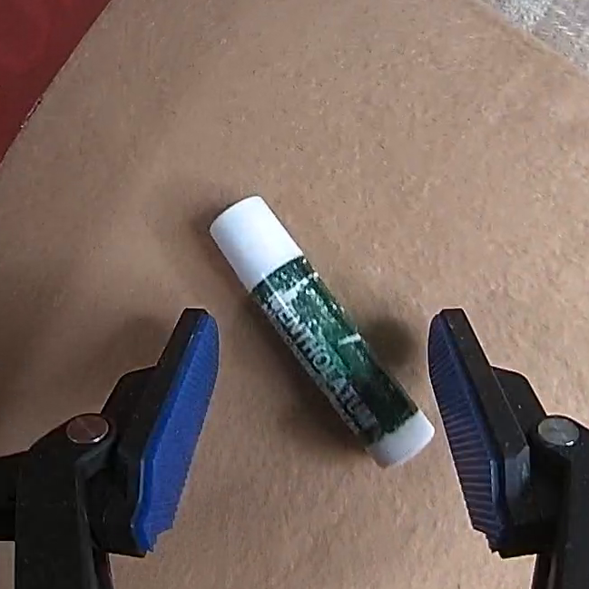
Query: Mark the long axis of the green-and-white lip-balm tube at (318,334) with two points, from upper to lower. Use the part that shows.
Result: (228,206) and (412,458)
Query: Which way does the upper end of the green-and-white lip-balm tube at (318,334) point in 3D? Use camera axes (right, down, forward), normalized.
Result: (-0.58, -0.81, 0.08)
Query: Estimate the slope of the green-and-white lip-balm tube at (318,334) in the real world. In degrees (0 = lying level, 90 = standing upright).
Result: 2 deg
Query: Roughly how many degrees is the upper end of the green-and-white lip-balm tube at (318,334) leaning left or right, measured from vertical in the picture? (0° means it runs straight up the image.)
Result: left by 36 deg
